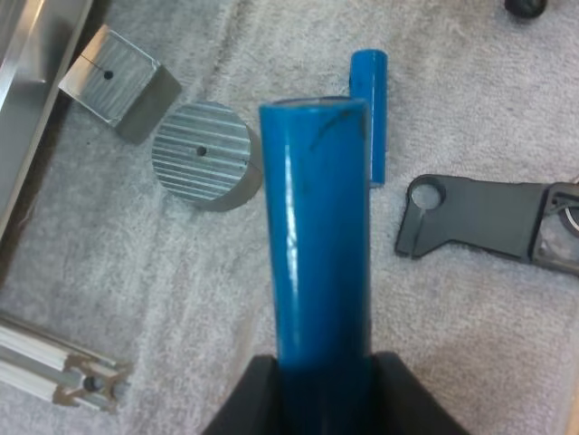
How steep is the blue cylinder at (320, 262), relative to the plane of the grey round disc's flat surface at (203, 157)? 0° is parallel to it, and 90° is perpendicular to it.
23 degrees
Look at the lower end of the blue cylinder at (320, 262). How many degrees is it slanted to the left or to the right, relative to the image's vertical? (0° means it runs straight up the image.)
3 degrees to the right
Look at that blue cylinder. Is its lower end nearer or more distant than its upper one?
More distant
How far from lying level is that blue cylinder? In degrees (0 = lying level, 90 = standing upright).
25 degrees
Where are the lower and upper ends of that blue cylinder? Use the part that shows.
(329, 434) and (312, 98)
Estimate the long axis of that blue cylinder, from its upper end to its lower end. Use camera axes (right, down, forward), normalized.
(0.06, 0.96, 0.28)
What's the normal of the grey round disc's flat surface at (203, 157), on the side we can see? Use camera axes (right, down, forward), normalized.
(-0.20, -0.11, -0.97)
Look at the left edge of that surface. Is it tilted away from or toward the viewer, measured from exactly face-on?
Away from the viewer
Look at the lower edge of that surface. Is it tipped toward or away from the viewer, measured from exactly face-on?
Toward the viewer
